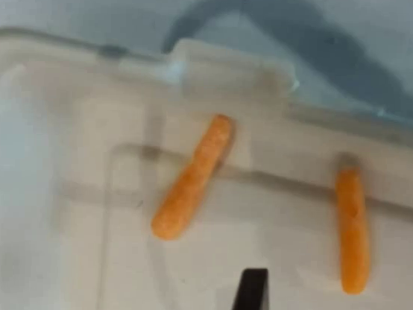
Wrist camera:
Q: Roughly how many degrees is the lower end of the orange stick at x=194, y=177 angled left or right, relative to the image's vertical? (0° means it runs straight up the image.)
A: 28° left
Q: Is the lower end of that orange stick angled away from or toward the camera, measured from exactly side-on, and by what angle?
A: 18° away from the camera
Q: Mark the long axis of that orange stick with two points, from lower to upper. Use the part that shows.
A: x=161, y=238 and x=227, y=116
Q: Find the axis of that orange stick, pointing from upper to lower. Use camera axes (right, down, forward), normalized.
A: (-0.46, 0.85, 0.26)
